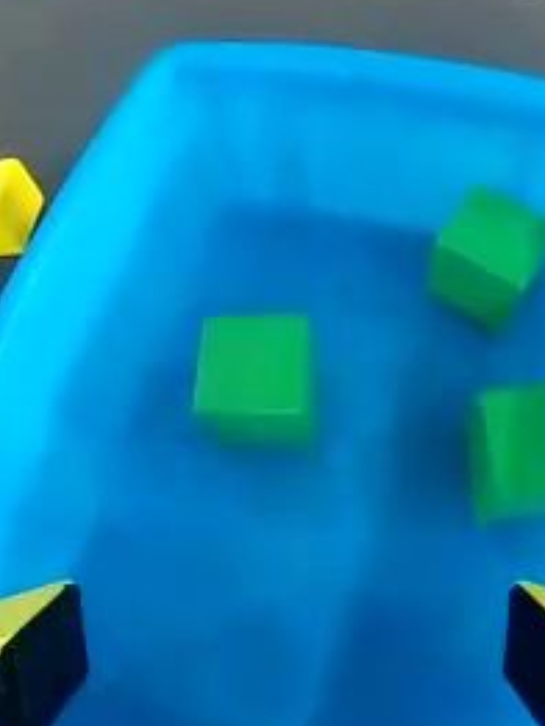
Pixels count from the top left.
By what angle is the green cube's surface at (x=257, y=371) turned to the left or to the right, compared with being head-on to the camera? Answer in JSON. {"direction": "left", "degrees": 11}
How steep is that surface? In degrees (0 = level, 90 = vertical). 4°
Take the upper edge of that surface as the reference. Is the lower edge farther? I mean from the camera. No
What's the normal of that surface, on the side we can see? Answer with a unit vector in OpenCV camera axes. x=-0.16, y=-0.36, z=-0.92
